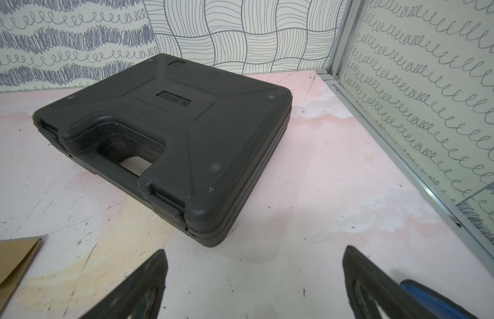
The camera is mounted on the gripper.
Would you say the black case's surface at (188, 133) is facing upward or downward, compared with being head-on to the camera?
Up
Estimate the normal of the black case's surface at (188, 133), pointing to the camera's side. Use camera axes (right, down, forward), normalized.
(-0.01, -0.65, -0.76)
